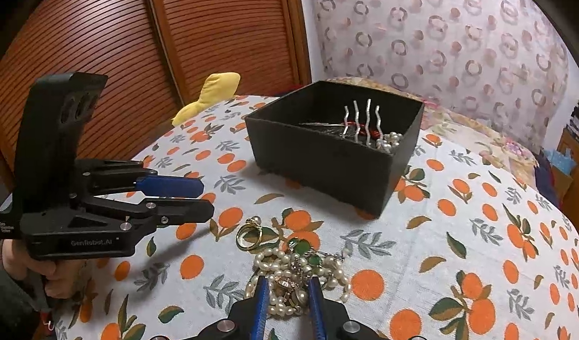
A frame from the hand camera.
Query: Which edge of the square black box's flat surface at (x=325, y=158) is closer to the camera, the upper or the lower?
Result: Upper.
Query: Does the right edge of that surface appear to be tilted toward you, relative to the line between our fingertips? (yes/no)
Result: Yes.
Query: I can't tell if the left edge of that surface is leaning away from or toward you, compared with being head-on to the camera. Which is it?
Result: Away.
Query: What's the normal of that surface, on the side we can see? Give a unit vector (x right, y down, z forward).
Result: x=-0.61, y=0.55, z=-0.58
